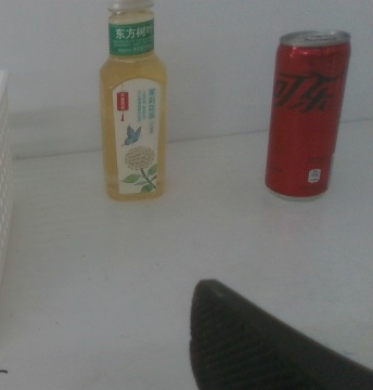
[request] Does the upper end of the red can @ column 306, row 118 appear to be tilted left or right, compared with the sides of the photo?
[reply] Right
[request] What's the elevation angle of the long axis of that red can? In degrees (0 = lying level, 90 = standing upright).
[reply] 85°
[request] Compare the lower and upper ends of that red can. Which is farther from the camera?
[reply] Lower
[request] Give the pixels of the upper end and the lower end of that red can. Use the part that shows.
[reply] column 319, row 31 and column 293, row 199
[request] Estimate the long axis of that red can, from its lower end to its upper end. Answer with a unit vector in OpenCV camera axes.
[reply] [0.02, -0.83, -0.55]
